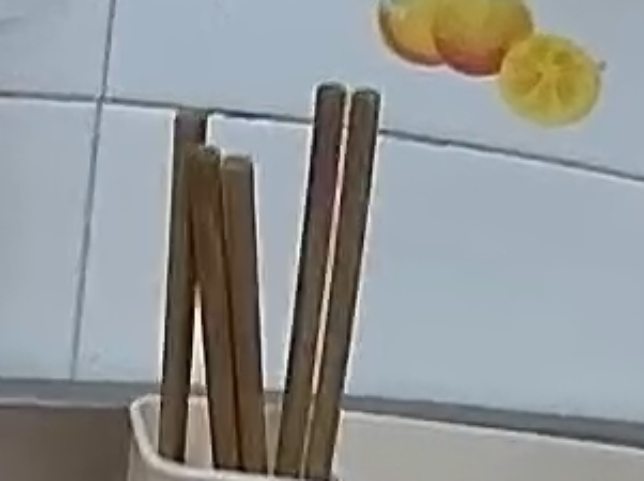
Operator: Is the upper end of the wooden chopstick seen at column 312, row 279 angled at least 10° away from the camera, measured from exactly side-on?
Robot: No
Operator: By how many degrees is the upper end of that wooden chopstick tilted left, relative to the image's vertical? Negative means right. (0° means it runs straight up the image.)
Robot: -7
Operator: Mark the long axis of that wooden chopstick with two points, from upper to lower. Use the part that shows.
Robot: column 334, row 83 and column 287, row 475
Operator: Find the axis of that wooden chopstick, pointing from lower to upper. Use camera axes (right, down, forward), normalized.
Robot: x=0.12, y=-0.94, z=-0.32
